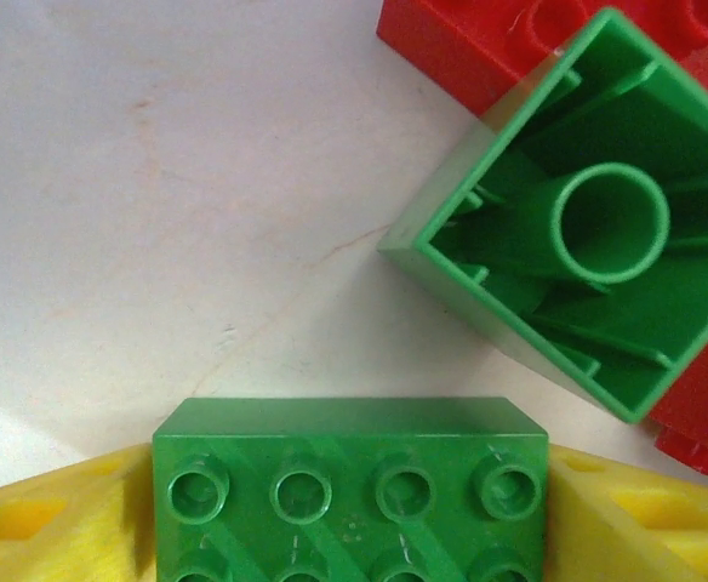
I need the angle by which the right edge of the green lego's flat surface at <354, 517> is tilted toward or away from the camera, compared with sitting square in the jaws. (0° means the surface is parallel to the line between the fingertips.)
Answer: 1 degree away from the camera
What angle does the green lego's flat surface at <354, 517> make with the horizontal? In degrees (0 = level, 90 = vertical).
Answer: 2 degrees
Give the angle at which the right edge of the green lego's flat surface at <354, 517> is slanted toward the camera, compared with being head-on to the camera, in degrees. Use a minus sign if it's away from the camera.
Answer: -3
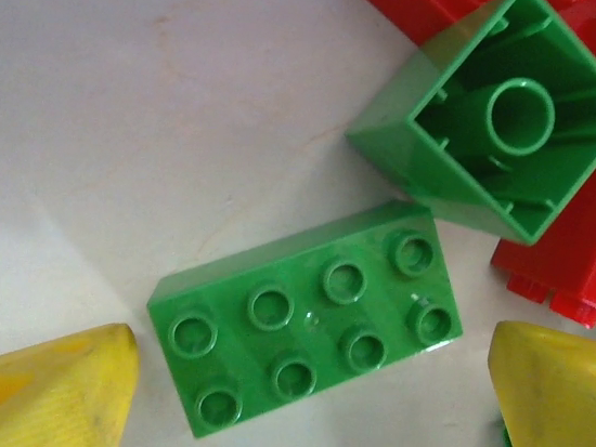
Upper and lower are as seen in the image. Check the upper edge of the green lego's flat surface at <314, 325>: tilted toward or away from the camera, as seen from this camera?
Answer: Toward the camera
